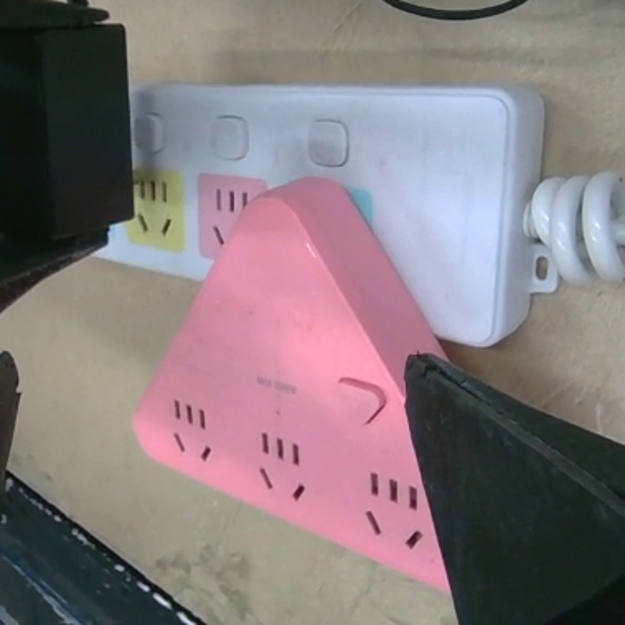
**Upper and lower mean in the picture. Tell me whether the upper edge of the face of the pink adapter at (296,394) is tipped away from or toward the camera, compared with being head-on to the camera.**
toward

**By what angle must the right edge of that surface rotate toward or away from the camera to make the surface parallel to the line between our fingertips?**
turn it 41° away from the camera

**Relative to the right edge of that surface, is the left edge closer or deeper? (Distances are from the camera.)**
deeper

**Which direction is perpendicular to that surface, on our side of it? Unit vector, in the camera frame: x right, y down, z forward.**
(-0.55, 0.31, -0.77)

